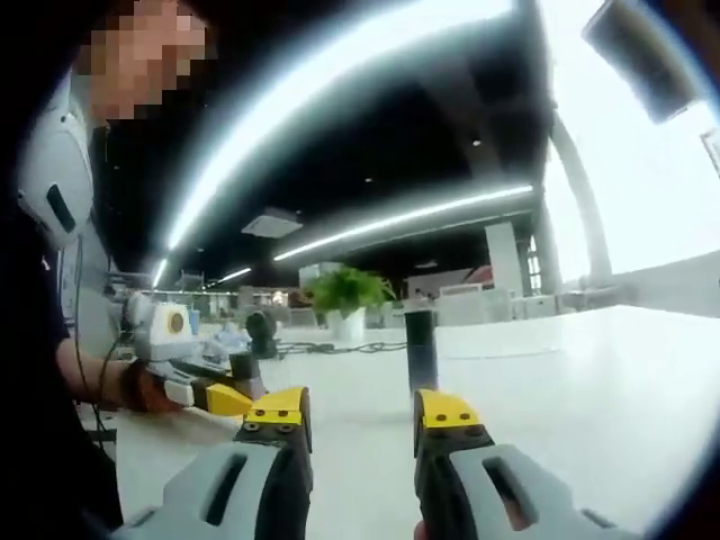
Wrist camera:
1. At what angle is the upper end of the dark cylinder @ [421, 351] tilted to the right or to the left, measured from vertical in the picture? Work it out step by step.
Ends: upper [419, 311]; lower [423, 392]
Result: Left by 3°
